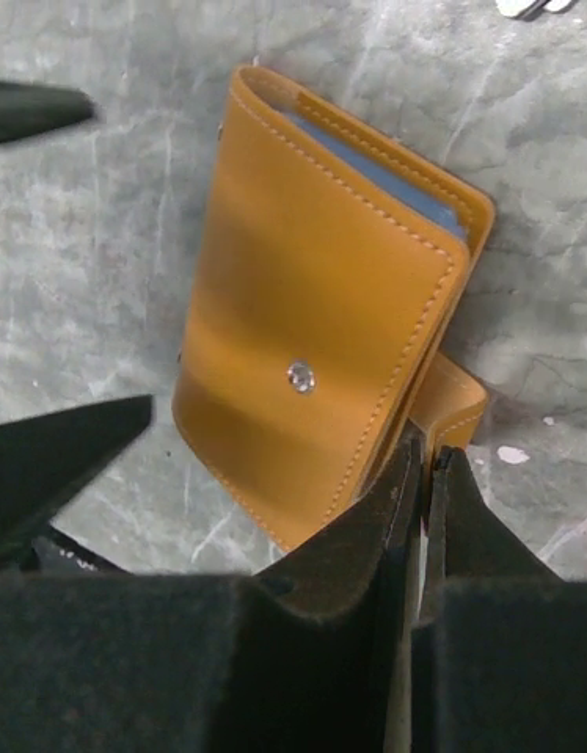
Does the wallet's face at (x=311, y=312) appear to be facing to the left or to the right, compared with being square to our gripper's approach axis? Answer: Left
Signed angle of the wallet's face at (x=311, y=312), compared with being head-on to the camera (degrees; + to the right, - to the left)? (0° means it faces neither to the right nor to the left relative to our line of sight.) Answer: -44
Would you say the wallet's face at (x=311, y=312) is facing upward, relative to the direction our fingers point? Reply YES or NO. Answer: YES
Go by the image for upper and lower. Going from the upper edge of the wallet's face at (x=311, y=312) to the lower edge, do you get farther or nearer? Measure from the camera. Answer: Farther
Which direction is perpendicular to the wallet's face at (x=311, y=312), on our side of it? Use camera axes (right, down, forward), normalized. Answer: (-0.70, 0.27, -0.67)
